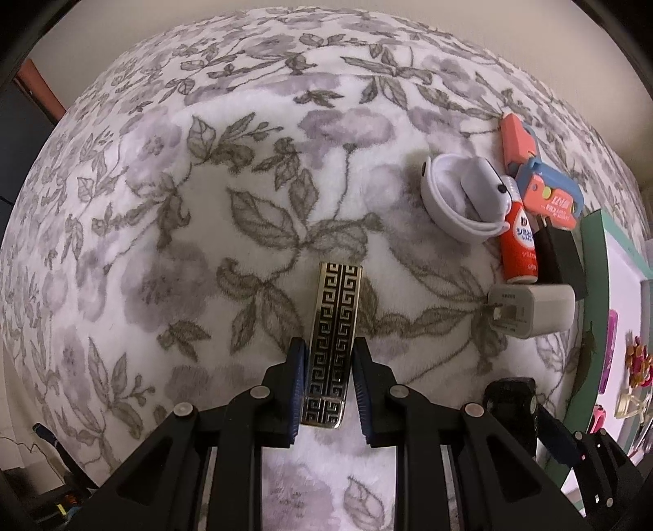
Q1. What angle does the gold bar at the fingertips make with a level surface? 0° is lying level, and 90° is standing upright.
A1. 3°.

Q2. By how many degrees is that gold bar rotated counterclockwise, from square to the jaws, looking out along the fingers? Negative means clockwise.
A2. -8

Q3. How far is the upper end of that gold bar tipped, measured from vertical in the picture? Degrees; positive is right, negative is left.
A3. 8

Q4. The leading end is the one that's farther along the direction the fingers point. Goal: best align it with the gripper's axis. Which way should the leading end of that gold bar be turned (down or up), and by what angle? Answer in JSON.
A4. {"turn": "down", "degrees": 67}

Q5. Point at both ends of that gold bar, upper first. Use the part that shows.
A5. (342, 264) and (320, 427)

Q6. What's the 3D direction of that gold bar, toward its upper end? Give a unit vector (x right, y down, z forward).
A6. x=0.13, y=-0.97, z=0.20

